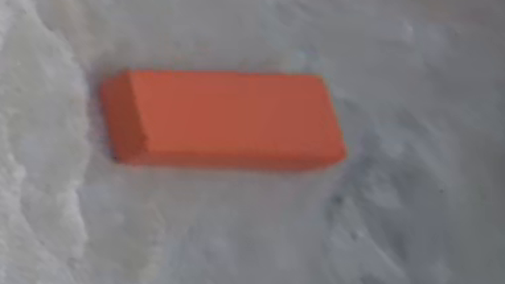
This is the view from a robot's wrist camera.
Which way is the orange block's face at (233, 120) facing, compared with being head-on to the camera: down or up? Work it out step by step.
Normal (right, down, forward): x=0.58, y=-0.31, z=-0.75
Result: Up
